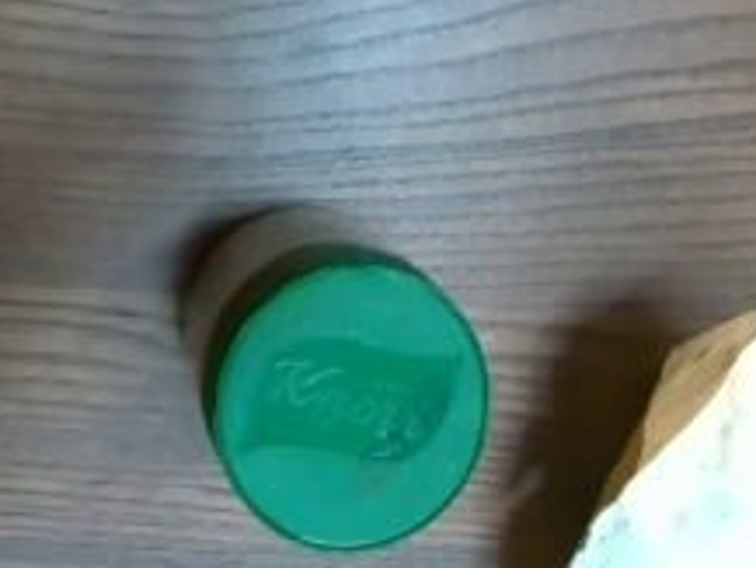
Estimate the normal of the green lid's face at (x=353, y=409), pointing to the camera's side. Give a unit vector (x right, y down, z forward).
(0.25, 0.21, -0.94)
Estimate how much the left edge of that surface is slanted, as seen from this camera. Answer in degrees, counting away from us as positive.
-14
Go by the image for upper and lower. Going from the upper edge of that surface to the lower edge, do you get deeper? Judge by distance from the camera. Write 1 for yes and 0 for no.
1
